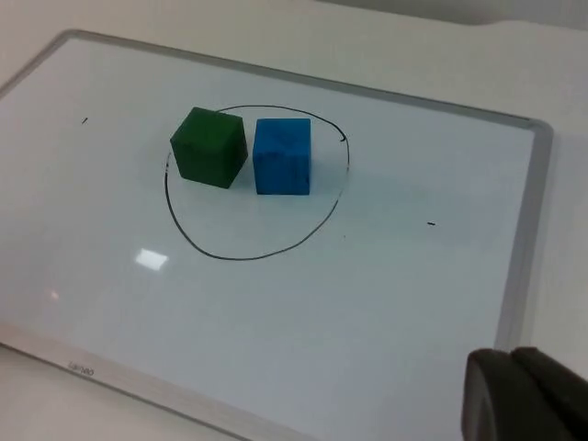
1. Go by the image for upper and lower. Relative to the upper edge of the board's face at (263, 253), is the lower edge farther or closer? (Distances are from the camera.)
closer
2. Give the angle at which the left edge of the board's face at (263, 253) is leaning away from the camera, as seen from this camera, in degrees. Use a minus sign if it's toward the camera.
5
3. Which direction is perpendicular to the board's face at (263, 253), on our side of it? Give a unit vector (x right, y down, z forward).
[-0.03, -0.65, -0.75]
